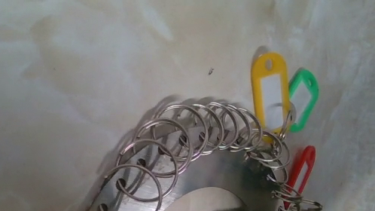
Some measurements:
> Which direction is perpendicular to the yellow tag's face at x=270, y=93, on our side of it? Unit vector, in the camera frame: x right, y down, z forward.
x=0.72, y=-0.01, z=-0.69
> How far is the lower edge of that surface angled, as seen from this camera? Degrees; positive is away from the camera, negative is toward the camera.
-1
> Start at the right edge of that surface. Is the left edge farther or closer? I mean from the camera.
closer
